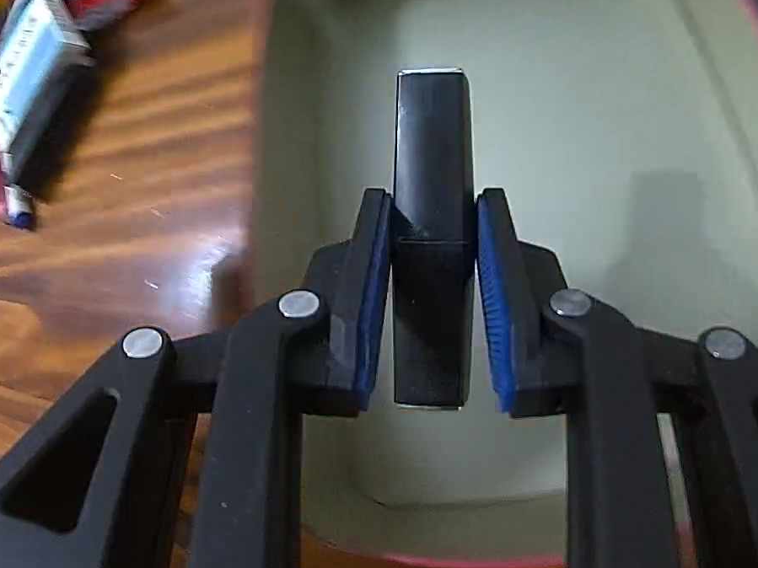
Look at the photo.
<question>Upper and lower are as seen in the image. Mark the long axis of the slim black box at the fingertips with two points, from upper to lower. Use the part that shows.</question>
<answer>(431, 69) and (431, 410)</answer>
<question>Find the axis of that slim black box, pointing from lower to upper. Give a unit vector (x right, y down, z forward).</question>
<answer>[0.02, -1.00, 0.00]</answer>
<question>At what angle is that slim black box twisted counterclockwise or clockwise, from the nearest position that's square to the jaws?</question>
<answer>0°</answer>
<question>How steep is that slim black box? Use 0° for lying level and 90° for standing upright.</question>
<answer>7°</answer>
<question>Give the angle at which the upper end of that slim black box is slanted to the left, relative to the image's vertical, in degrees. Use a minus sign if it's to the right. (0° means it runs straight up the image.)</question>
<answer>0</answer>
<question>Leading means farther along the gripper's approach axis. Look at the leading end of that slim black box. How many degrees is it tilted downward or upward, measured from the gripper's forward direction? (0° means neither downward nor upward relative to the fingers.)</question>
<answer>52° upward</answer>
